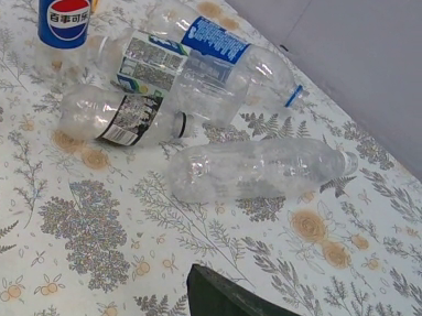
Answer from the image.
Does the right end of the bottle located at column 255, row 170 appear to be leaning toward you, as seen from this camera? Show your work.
Ends: right column 357, row 158; left column 167, row 179
Axis, left to right (right, down, forward): x=0.95, y=-0.09, z=0.31
Result: nope
